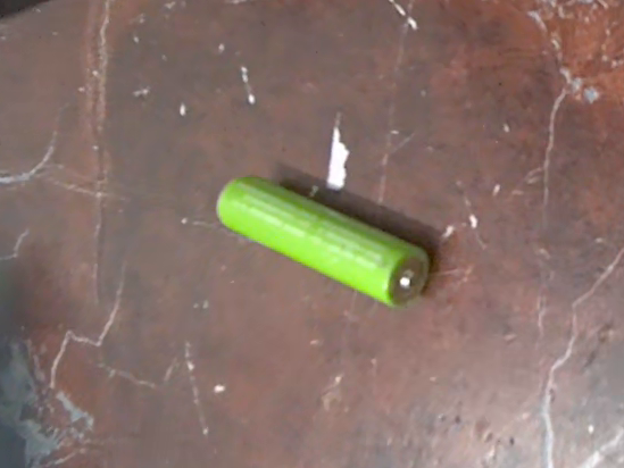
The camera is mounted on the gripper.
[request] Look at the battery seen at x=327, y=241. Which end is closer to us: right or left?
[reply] Right.
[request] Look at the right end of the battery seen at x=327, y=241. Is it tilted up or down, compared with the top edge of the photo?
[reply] Down.
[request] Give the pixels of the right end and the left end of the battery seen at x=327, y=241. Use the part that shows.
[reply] x=423, y=287 and x=222, y=191
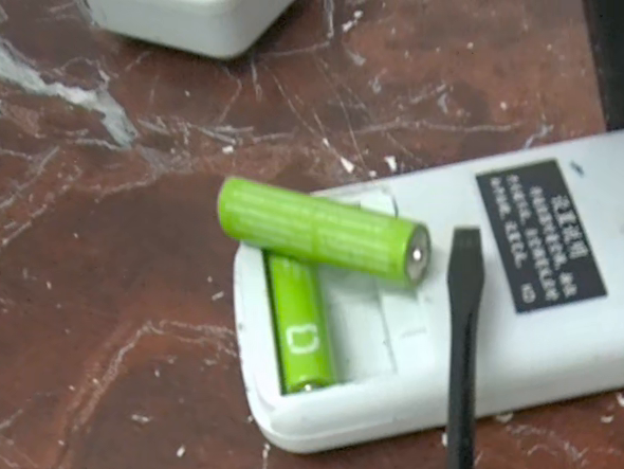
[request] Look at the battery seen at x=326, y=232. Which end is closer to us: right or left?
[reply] Right.
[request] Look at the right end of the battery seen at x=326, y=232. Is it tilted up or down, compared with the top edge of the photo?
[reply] Down.
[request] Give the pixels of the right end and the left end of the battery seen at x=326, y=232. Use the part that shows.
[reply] x=428, y=259 and x=217, y=203
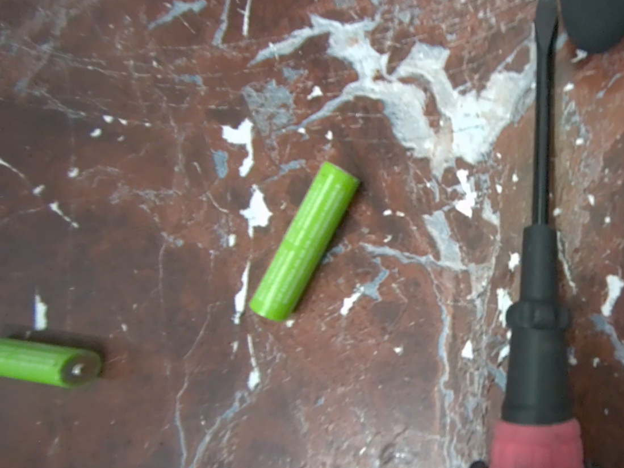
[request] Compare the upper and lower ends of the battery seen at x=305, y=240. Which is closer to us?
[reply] Upper.
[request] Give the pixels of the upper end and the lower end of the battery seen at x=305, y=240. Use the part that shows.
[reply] x=341, y=168 and x=266, y=317
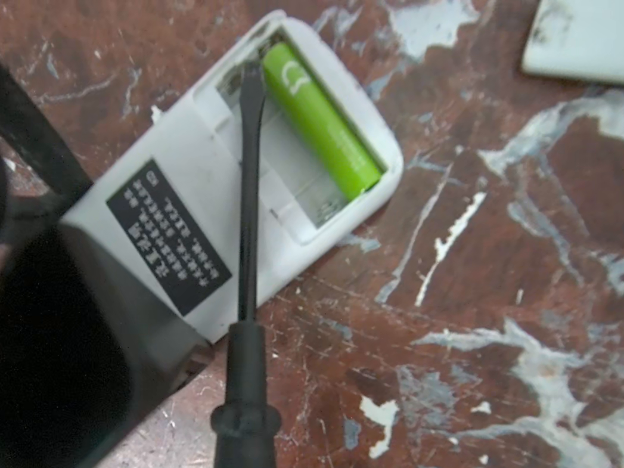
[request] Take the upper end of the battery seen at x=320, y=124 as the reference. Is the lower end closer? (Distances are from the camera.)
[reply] Yep.
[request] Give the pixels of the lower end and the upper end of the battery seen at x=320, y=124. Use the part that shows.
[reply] x=368, y=190 and x=266, y=52
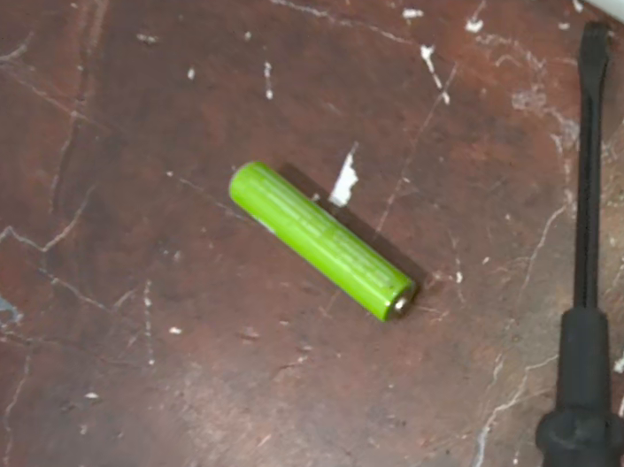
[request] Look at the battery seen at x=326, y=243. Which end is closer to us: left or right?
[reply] Right.
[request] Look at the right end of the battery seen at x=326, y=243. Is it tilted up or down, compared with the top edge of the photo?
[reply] Down.
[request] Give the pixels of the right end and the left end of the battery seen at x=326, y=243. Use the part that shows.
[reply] x=405, y=308 and x=237, y=170
